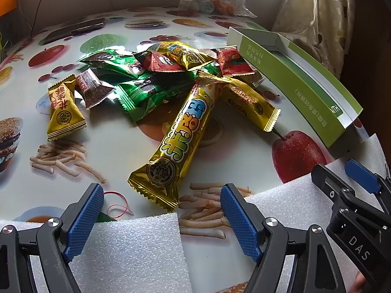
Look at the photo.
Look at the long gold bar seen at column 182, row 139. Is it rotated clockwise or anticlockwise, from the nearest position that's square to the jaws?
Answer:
Clockwise.
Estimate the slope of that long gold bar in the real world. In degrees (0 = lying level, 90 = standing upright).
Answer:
10 degrees.
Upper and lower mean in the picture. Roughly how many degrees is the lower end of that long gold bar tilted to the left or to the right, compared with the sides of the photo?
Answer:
27 degrees left.
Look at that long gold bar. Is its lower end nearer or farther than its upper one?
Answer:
Nearer.
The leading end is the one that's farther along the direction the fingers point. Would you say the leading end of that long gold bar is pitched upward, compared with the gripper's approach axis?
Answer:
Yes.
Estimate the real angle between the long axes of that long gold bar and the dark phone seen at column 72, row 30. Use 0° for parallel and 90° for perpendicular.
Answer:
51 degrees.
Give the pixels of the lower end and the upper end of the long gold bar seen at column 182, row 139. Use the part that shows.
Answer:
column 149, row 202 and column 213, row 75
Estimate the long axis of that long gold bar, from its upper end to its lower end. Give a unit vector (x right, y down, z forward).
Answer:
x=-0.38, y=0.82, z=-0.43
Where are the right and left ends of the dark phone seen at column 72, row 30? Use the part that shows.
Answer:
column 105, row 22 and column 40, row 41
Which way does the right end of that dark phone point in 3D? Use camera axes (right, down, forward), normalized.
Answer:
x=0.94, y=-0.18, z=0.31
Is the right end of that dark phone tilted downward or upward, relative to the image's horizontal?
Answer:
Up.
